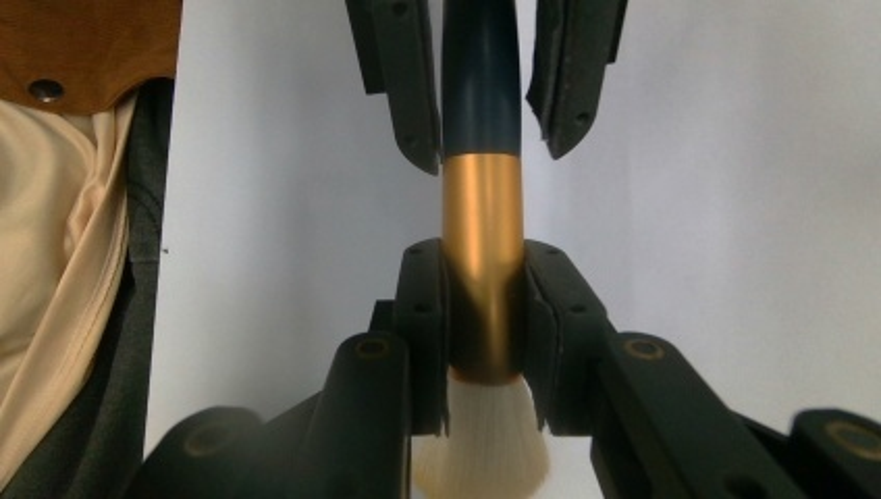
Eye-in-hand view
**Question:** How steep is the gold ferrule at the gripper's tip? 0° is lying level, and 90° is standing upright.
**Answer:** 1°

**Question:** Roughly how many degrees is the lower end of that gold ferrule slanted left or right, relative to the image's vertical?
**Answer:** right by 2°

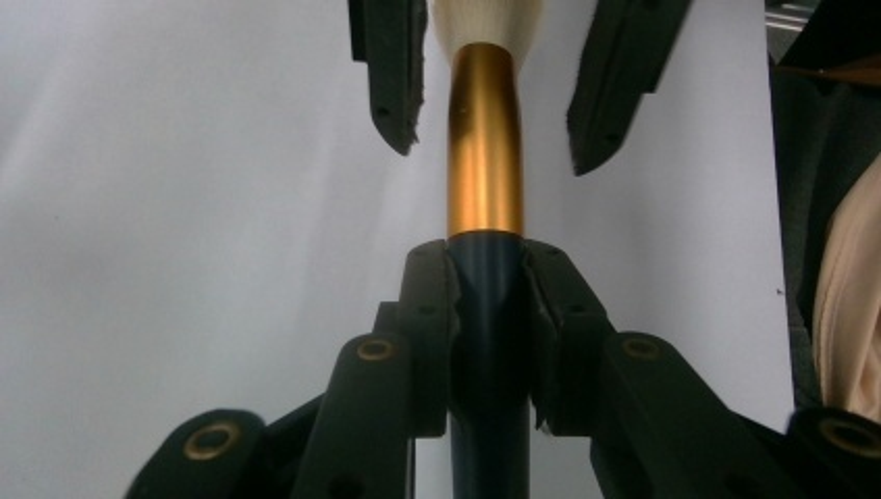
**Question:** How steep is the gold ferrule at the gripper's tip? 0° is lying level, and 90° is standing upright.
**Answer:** 3°

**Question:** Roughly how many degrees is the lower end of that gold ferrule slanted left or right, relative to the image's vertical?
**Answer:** right by 2°

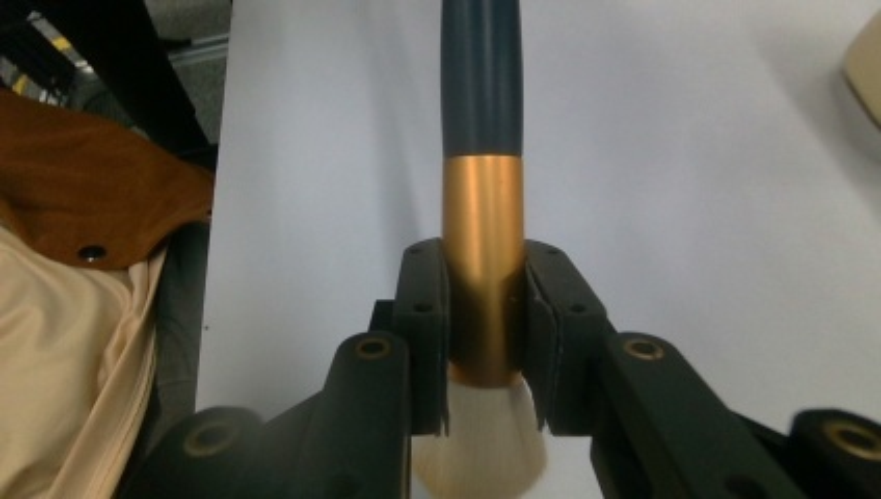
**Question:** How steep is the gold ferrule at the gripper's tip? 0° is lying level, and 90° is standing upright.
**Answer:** 32°

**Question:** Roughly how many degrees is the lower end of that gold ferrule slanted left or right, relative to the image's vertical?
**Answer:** right by 1°

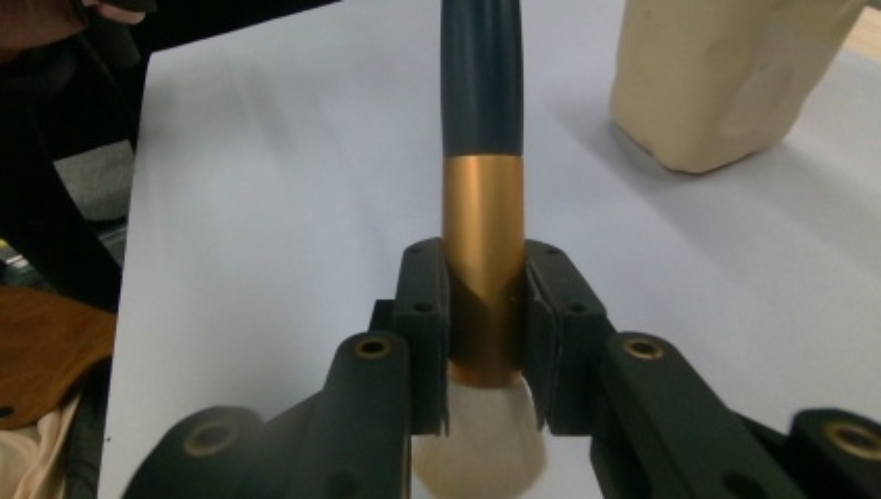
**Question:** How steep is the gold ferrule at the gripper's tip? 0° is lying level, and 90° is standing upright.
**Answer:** 52°

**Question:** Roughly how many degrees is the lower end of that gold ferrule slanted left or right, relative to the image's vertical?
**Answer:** right by 1°

